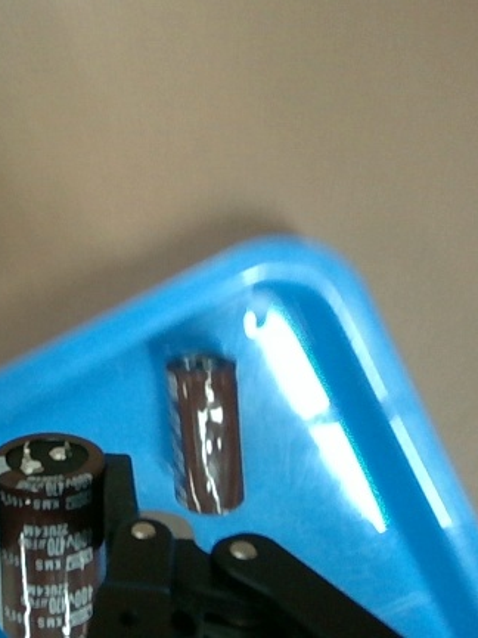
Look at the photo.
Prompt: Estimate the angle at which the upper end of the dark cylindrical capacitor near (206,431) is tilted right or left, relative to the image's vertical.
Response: Left by 1 deg.

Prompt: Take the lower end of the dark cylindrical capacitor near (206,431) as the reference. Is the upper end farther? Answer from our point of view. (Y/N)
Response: N

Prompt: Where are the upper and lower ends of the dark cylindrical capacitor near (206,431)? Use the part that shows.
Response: (204,353) and (208,513)

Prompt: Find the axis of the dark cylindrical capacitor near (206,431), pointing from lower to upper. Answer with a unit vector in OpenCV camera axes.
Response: (-0.01, -0.96, -0.27)

